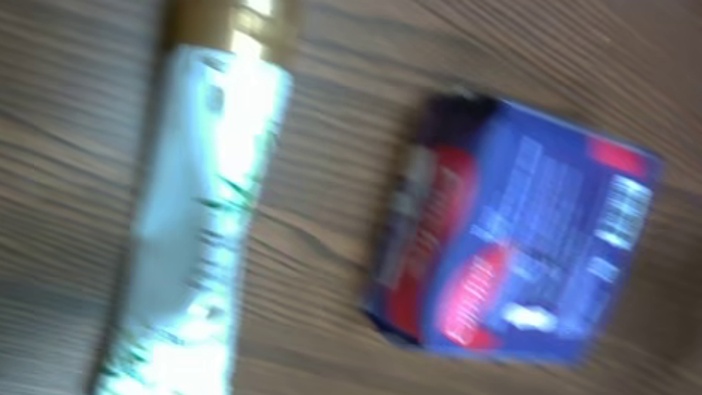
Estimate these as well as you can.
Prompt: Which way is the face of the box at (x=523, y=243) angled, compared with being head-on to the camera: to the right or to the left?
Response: right

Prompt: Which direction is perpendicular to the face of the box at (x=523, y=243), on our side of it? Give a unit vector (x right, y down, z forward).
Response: x=0.51, y=0.17, z=-0.84

